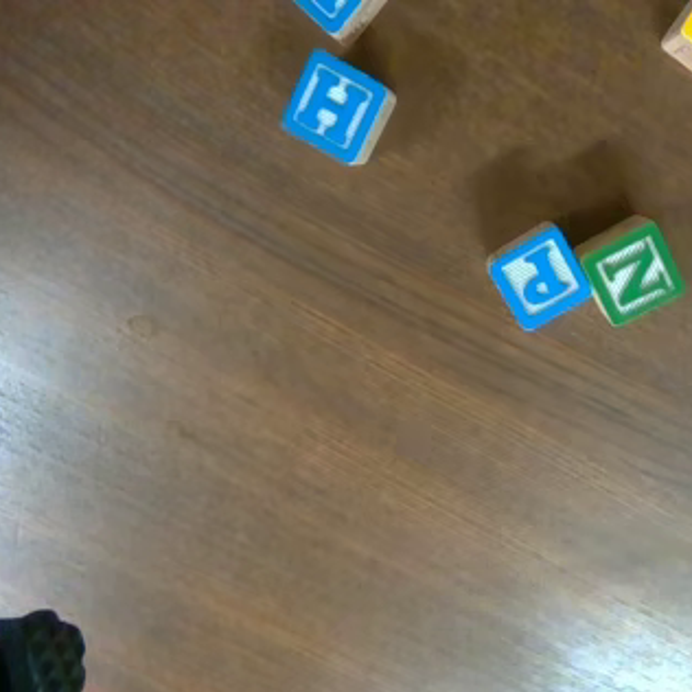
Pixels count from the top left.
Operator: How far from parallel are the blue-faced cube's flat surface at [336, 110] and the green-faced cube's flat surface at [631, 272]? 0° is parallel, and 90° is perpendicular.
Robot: 0 degrees
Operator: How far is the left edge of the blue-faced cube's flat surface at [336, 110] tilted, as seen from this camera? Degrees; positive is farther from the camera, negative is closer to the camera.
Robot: 11
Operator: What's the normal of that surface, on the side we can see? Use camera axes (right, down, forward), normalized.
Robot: x=-0.19, y=0.24, z=-0.95
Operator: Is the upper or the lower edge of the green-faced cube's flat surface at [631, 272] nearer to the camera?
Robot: Upper
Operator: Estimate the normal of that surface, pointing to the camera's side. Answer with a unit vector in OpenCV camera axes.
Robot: x=-0.19, y=0.25, z=-0.95
